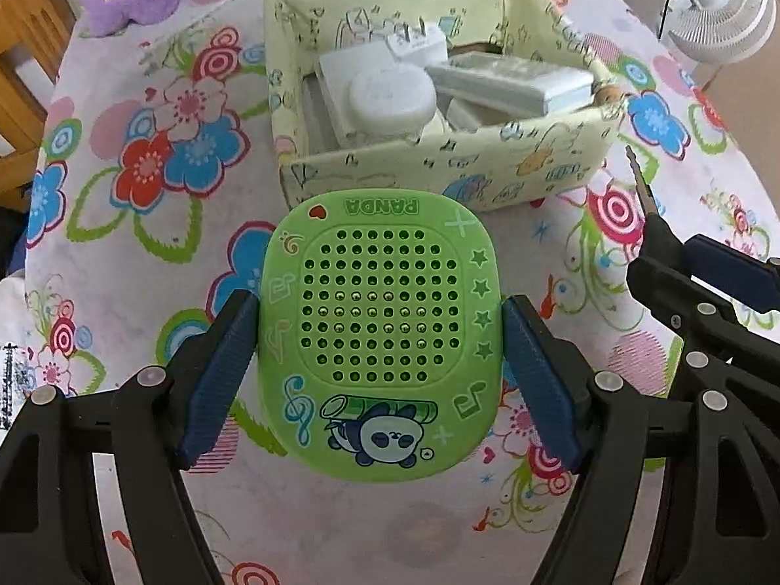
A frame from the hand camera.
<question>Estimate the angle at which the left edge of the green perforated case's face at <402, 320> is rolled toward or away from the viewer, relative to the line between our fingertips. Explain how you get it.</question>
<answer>Normal (right, down, forward): (0.02, -0.16, -0.99)
Line between the fingertips: (1.00, 0.00, 0.05)
Result: Away by 2 degrees</answer>
